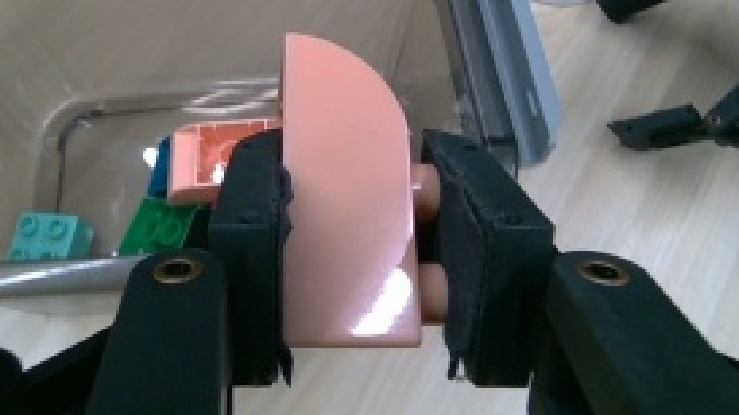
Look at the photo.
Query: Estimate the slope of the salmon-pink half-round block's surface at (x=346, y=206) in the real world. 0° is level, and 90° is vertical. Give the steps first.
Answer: Normal (right, down, forward): (0.11, -0.31, -0.94)
Up: (0.05, -0.32, -0.95)
Result: 3 degrees
